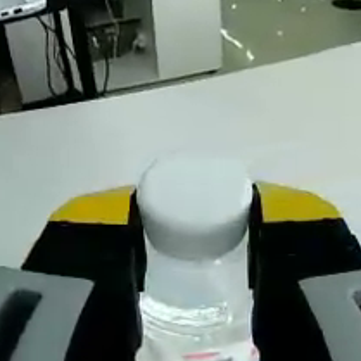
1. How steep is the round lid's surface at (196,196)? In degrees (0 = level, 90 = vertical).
10°
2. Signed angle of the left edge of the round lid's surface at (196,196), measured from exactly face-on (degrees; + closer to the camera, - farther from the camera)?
3
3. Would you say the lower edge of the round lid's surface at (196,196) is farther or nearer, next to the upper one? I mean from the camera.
Nearer
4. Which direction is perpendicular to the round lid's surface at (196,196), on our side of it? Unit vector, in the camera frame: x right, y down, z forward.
[0.01, -0.60, -0.80]
